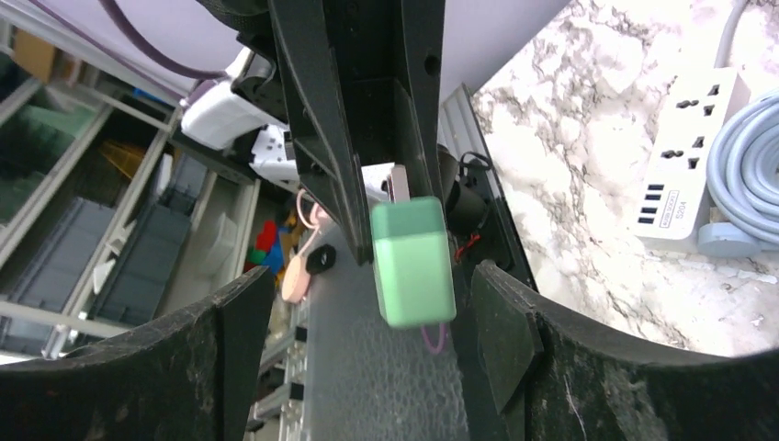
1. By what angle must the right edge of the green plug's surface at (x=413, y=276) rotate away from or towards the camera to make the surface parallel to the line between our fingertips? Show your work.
Normal (right, down, forward): [0.06, -0.01, -1.00]
Line between the fingertips: [1.00, -0.01, 0.00]
Result: turn it towards the camera by 3°
